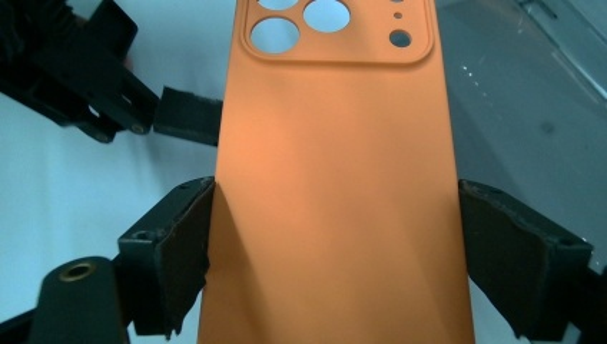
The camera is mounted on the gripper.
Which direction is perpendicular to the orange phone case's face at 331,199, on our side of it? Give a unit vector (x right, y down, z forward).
[-0.02, -0.25, -0.97]
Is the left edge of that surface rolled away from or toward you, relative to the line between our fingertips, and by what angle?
Away by 1°
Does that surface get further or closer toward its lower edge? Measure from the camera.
Closer
